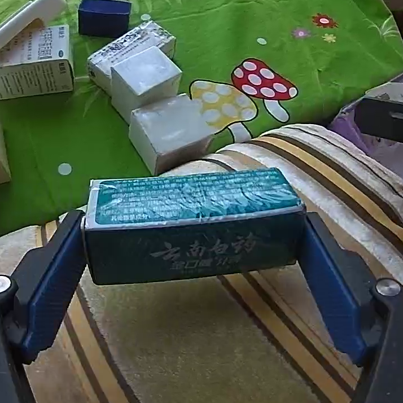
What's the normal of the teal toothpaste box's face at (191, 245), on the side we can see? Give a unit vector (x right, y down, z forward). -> (0.16, 0.50, -0.85)
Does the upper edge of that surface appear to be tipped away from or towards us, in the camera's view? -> Towards
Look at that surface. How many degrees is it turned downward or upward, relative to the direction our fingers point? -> 2° down
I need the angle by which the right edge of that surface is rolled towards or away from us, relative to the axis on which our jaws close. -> 7° away
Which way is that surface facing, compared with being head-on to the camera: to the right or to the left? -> Right
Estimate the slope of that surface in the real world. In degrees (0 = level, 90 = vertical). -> 51°
